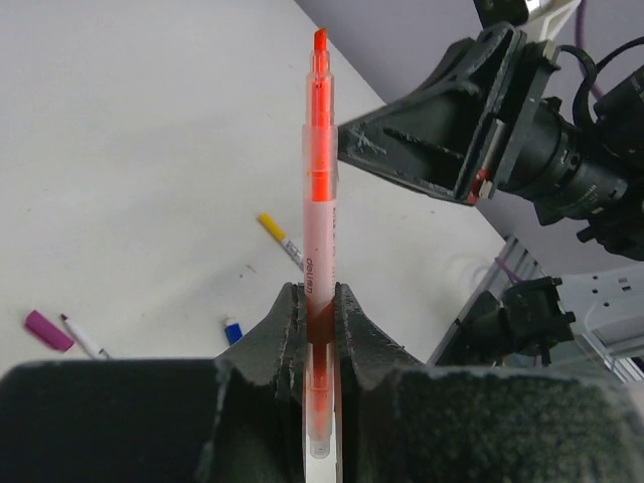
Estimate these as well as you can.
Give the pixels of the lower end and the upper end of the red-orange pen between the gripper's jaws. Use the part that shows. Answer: (319, 457) and (321, 29)
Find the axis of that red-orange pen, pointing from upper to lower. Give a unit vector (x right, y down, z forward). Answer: x=-0.01, y=0.97, z=0.24
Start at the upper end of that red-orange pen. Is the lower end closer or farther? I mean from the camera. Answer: Farther.
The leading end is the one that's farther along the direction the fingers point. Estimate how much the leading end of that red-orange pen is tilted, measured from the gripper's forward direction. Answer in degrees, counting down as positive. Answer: -54
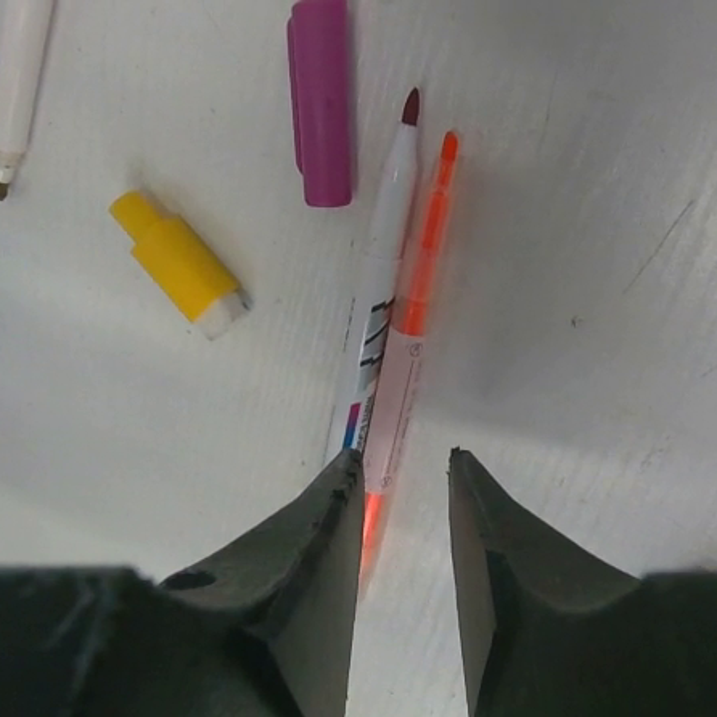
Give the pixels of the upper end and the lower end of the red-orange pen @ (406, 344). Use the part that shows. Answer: (452, 132) and (362, 547)
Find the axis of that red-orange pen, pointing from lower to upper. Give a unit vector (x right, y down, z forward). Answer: x=0.16, y=-0.88, z=-0.45
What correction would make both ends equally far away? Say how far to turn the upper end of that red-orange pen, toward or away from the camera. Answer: Turn it 28° away from the camera.
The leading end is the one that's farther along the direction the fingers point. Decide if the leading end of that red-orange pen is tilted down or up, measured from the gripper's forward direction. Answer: Up.
